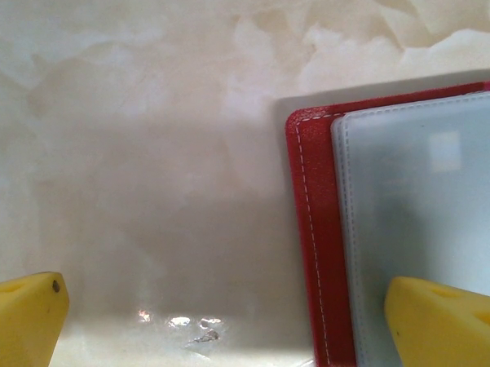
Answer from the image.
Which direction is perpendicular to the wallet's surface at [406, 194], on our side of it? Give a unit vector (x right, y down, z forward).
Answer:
x=0.05, y=0.14, z=-0.99
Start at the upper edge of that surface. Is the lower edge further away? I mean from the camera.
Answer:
yes
